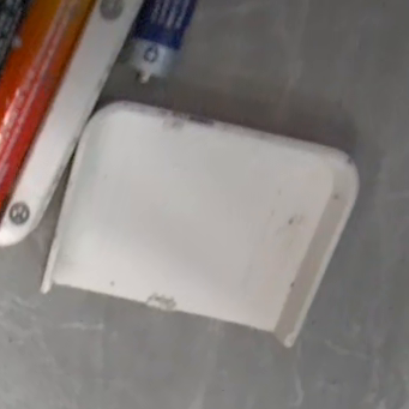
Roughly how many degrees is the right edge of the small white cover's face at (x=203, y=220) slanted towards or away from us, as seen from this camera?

14° away from us

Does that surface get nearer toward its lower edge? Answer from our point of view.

no

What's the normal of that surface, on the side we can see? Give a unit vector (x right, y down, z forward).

x=0.23, y=0.19, z=-0.95

